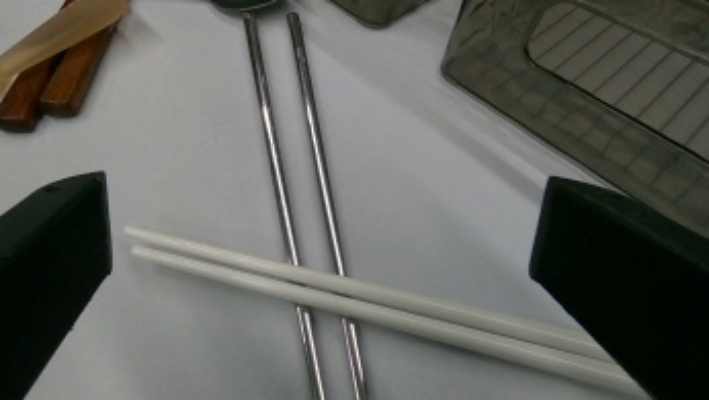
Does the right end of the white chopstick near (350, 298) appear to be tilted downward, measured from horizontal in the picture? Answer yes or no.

yes

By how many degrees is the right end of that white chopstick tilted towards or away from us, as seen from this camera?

away from us by 5°

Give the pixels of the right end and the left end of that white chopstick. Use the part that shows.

(644, 373) and (122, 240)

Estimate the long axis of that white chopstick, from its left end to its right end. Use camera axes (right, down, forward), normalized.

(0.98, 0.21, 0.03)

